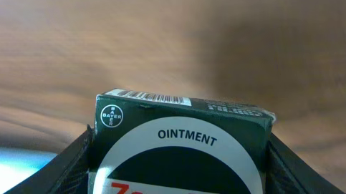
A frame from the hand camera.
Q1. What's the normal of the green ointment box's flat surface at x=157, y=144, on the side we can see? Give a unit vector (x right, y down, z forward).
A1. x=-0.08, y=0.05, z=-1.00

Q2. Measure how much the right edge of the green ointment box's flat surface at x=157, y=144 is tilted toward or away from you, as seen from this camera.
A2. 9 deg toward

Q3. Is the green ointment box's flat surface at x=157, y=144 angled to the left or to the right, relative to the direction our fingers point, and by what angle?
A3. 3 deg left

